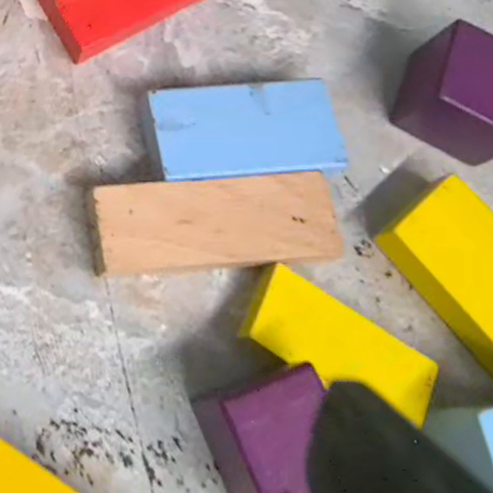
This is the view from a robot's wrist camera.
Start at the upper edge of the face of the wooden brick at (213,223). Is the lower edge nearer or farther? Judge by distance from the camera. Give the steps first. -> Normal (right, down, forward): (0.32, -0.16, -0.93)
Result: nearer
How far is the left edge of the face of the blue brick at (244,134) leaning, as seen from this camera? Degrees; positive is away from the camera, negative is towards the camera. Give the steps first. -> Normal (right, down, forward): (0.33, -0.16, -0.93)
Result: -20
